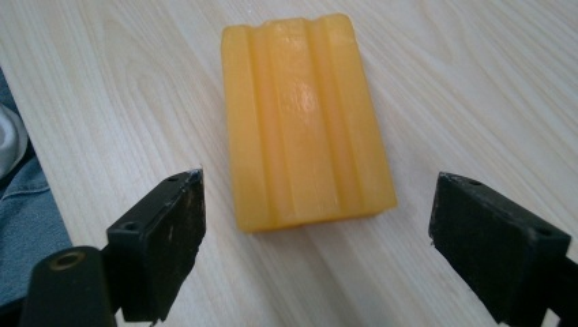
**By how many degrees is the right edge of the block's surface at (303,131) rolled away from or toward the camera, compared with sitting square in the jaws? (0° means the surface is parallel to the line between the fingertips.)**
Away by 1 deg

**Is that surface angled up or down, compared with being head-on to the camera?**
Up

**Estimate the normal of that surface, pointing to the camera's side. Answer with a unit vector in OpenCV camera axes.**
(0.03, -0.28, -0.96)

